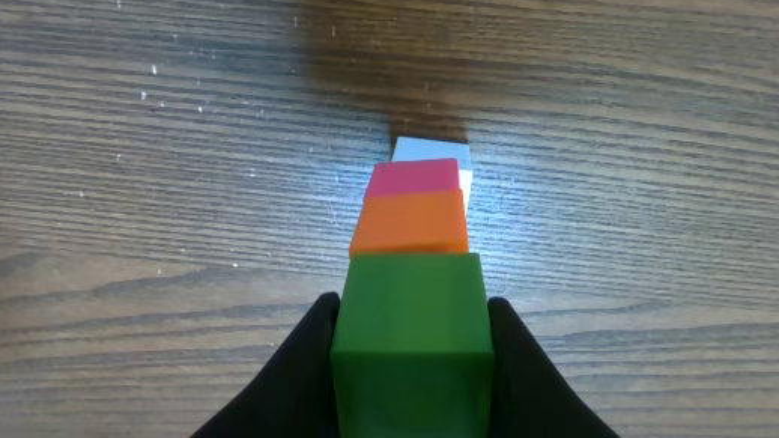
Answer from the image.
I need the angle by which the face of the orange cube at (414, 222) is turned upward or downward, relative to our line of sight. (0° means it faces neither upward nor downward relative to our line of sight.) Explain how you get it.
Normal (right, down, forward): [-0.10, -0.87, -0.48]
Result: 60 degrees upward.

